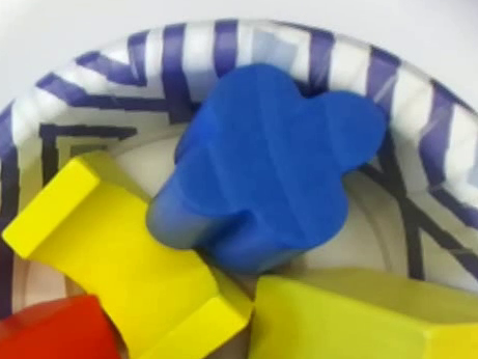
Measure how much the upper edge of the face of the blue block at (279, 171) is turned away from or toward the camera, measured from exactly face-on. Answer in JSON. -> {"direction": "away", "degrees": 8}
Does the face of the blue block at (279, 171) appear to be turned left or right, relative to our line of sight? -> right
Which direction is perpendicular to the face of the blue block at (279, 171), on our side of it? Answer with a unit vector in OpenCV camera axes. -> x=0.14, y=-0.14, z=-0.98
